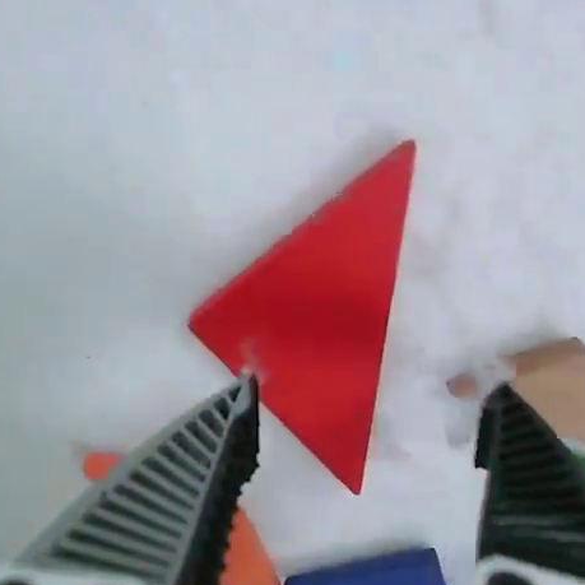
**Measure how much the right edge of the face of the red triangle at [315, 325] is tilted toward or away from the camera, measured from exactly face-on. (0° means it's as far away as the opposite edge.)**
Away from the camera by 3°

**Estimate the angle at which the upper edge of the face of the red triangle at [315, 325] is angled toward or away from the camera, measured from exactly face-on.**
Toward the camera by 26°

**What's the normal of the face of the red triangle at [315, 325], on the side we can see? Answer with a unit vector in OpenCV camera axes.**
x=0.01, y=0.38, z=-0.93

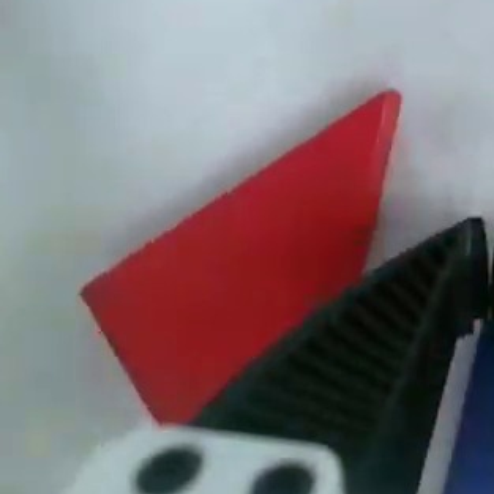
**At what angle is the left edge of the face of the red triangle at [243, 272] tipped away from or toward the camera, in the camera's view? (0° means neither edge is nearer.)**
Away from the camera by 26°

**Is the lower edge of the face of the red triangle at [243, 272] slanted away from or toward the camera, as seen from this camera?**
Away from the camera

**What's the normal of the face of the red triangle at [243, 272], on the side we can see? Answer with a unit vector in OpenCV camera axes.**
x=-0.43, y=0.19, z=-0.88

